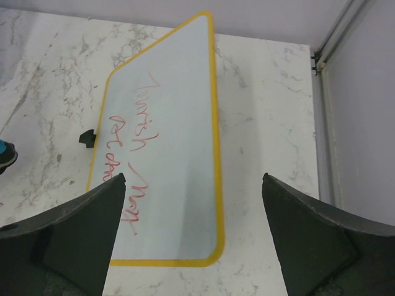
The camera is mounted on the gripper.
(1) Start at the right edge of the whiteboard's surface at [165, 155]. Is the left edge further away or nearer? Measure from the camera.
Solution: further away
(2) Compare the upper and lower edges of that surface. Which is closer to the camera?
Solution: lower
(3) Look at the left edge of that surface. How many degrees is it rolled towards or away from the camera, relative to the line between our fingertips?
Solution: 36° away
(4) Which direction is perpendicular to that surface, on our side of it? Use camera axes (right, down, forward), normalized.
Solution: (-0.59, -0.32, -0.74)
